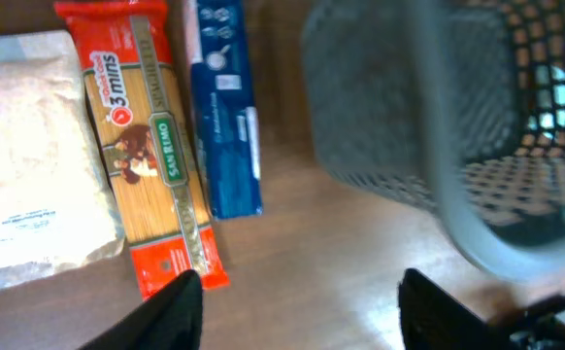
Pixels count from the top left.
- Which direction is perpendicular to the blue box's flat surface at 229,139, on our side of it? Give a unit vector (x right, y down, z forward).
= x=0.22, y=-0.04, z=-0.97
